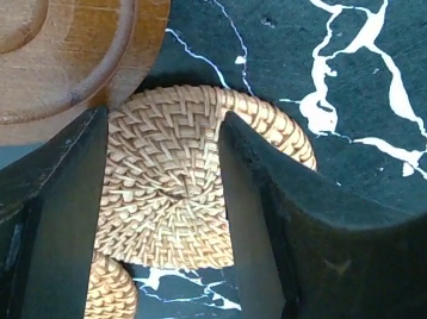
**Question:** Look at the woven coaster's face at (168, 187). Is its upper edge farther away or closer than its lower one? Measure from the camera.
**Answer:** closer

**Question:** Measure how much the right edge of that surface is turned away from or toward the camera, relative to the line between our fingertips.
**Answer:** 1 deg away

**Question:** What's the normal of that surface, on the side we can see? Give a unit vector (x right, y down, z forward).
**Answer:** [0.09, 0.69, -0.72]

